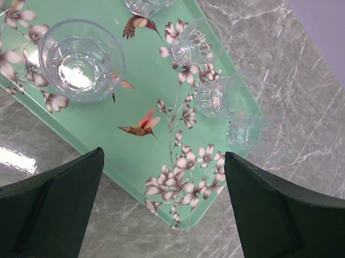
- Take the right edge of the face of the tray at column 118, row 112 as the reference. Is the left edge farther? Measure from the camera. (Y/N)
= N
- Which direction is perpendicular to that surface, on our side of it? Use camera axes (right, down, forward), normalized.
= x=0.48, y=0.10, z=-0.87
